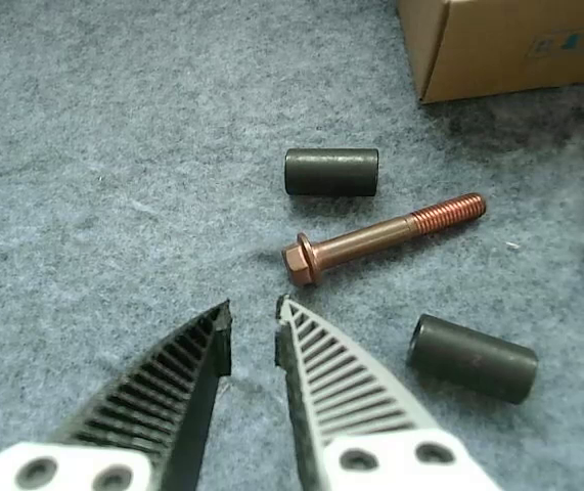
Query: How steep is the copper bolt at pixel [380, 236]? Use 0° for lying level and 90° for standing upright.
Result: 6 deg
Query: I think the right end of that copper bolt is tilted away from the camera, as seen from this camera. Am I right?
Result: yes
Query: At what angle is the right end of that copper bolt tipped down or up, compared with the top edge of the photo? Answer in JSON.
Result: {"direction": "up", "degrees": 19}
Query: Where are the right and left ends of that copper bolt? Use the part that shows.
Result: [484, 200] and [287, 268]
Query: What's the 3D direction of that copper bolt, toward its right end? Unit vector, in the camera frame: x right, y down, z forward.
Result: (0.94, -0.32, 0.15)
